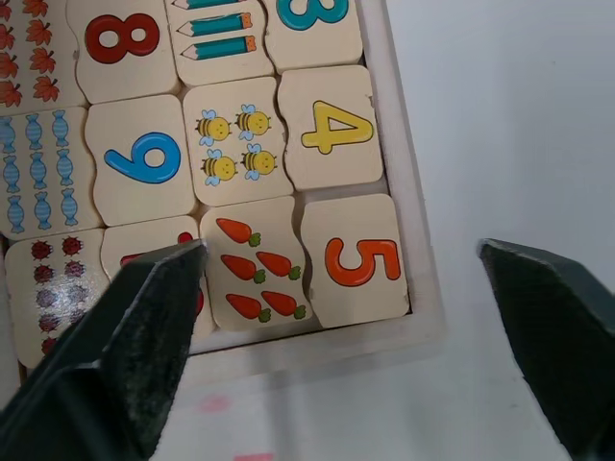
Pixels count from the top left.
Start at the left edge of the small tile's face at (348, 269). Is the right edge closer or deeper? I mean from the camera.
deeper

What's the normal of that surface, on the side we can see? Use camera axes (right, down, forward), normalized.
[0.07, 0.02, -1.00]

